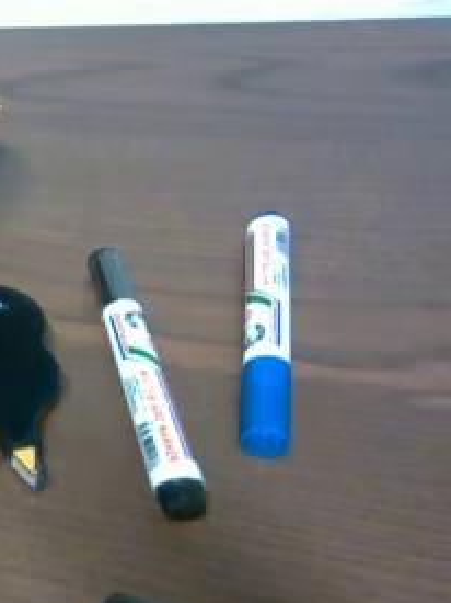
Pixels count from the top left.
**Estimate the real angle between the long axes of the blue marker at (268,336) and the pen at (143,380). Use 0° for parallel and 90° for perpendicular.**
17 deg

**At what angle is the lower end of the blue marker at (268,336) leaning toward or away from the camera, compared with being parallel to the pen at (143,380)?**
4 deg toward the camera

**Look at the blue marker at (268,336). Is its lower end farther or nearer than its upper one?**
Nearer

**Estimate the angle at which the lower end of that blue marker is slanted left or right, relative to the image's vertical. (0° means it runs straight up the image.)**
1 deg left

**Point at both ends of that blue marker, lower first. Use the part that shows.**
(266,457) and (269,213)

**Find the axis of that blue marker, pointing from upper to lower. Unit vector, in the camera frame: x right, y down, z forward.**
[-0.01, 0.65, -0.76]

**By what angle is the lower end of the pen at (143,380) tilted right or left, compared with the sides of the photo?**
17 deg right

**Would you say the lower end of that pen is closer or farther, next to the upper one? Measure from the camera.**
Closer

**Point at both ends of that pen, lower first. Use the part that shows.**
(186,518) and (101,248)

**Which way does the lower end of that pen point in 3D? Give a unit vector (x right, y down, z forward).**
[0.27, 0.64, -0.72]

